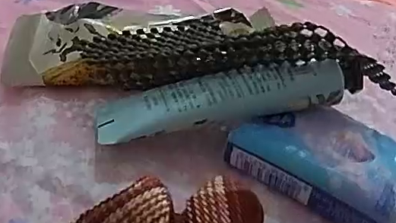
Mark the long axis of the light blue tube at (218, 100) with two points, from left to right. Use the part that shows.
(92, 127) and (344, 80)
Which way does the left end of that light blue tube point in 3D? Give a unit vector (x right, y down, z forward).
x=-0.98, y=0.21, z=-0.08
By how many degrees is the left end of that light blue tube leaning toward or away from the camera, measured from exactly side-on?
Toward by 8 deg
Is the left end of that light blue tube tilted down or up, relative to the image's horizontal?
Down
